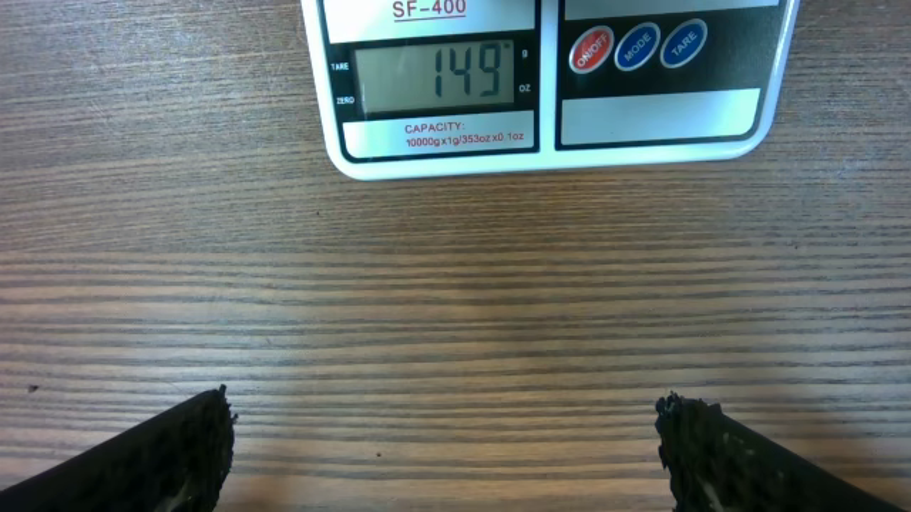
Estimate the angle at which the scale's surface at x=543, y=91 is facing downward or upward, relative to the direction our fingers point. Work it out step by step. Normal (right, down, forward): (-0.01, 0.41, -0.91)
Fingers: (0.01, -0.44, 0.90)
Result: 2 degrees upward
